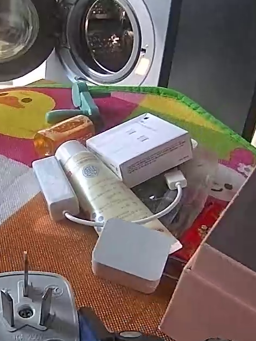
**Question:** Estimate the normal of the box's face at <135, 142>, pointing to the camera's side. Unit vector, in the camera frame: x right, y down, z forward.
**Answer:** x=-0.24, y=-0.85, z=-0.47

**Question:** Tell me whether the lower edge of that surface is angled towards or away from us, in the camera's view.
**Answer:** Towards

